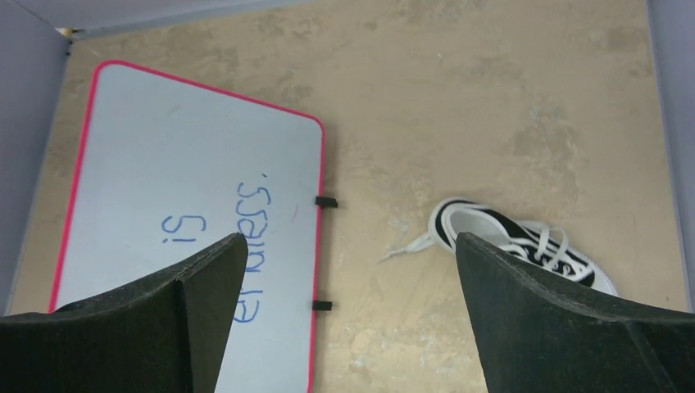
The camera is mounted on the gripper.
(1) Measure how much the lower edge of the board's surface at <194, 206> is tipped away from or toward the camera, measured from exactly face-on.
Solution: Toward by 7 deg.
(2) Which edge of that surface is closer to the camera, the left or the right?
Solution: Left.
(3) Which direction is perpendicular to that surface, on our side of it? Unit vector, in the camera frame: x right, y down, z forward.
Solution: x=0.55, y=-0.15, z=-0.82
